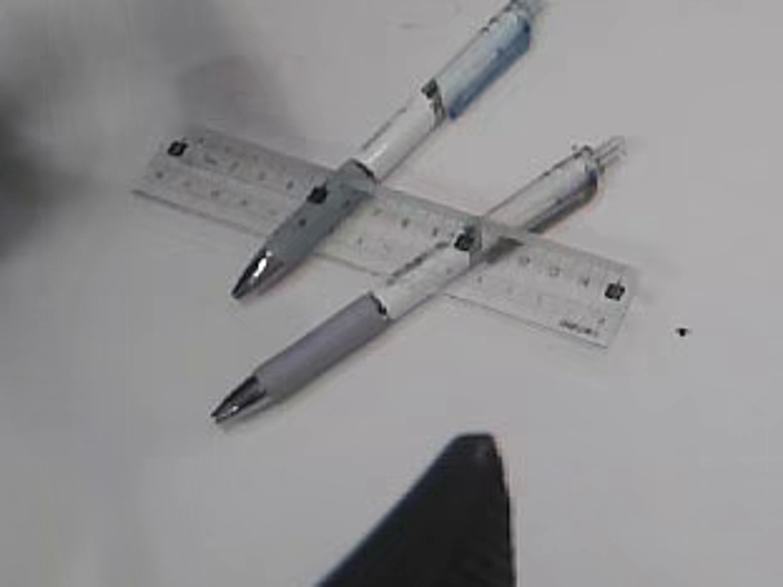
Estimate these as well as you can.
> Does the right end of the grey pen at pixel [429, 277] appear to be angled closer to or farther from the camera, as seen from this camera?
Farther
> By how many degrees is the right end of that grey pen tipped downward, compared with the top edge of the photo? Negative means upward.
-34
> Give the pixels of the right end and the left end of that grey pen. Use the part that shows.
[624, 145] and [215, 420]
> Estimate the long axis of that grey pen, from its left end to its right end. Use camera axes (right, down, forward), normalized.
[0.82, -0.56, 0.11]
